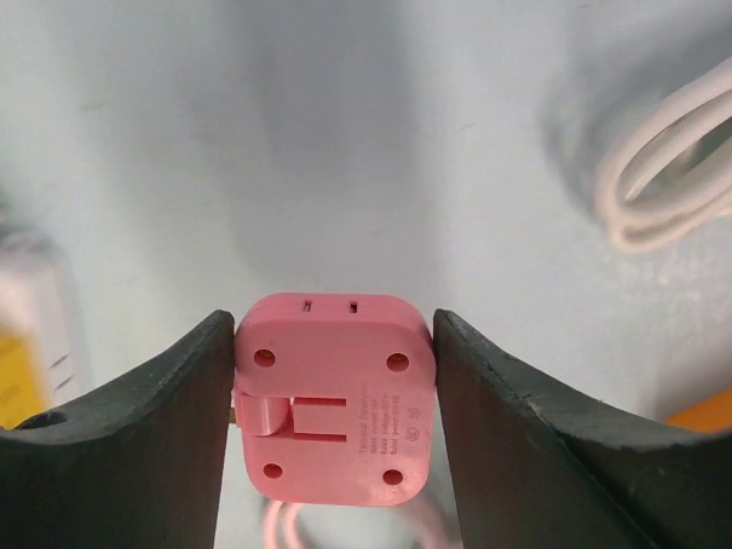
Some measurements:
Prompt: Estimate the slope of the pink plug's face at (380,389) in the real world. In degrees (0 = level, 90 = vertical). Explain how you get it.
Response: Normal (right, down, forward): (-0.02, 0.36, -0.93)
Up: (-0.22, 0.35, -0.91)
Result: 12°

